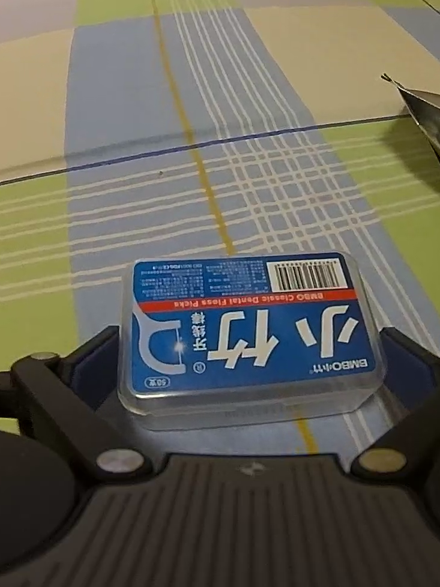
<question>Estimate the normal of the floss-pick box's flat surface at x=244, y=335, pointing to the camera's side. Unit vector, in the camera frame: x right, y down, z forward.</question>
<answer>[0.03, -0.53, -0.84]</answer>
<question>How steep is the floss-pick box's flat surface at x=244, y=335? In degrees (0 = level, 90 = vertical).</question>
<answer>2°</answer>
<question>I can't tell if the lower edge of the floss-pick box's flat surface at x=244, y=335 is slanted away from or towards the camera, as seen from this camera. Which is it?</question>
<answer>towards</answer>
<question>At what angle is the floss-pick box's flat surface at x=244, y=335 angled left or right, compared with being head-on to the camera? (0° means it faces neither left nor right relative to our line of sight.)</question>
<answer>5° right</answer>
